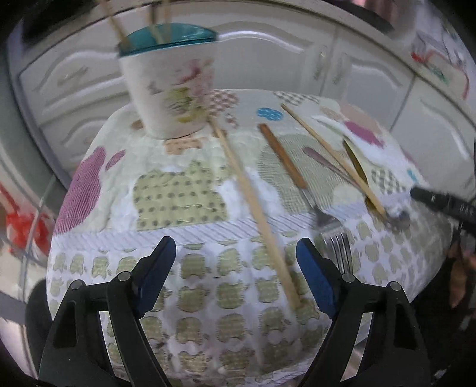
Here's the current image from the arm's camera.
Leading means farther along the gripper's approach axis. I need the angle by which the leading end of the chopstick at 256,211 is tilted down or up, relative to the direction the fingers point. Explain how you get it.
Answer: Ends: upper 212,115; lower 297,307
Axis, lower to upper (right, down, forward): (-0.31, -0.76, 0.57)
Fingers: (-0.03, -0.26, 0.97)
Result: up by 38 degrees
